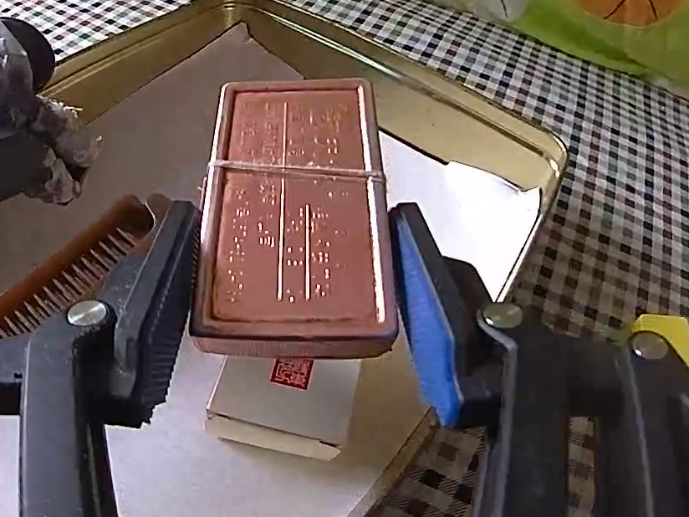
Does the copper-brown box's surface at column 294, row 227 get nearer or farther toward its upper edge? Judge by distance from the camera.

Farther.

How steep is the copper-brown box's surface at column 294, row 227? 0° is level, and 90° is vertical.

13°.

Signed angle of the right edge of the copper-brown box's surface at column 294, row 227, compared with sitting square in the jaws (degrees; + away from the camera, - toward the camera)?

-4

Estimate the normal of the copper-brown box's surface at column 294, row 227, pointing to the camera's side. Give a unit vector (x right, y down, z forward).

x=0.03, y=-0.43, z=-0.90

